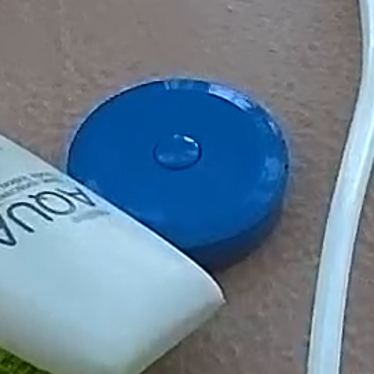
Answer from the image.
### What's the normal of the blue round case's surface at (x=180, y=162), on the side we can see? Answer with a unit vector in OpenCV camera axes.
[-0.02, -0.61, -0.79]

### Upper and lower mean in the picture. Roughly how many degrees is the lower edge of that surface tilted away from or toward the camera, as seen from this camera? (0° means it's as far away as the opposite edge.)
39 degrees toward the camera

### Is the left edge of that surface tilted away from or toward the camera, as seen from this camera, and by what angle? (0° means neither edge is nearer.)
2 degrees away from the camera

